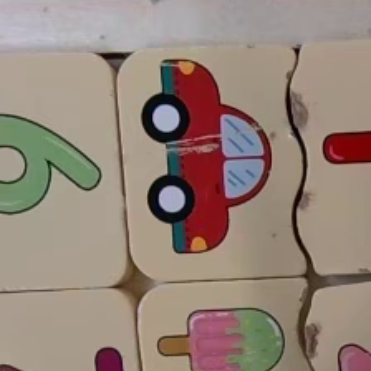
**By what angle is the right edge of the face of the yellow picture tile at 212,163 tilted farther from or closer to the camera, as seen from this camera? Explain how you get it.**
Normal (right, down, forward): x=-0.18, y=-0.11, z=-0.98
Result: closer to the camera by 8°

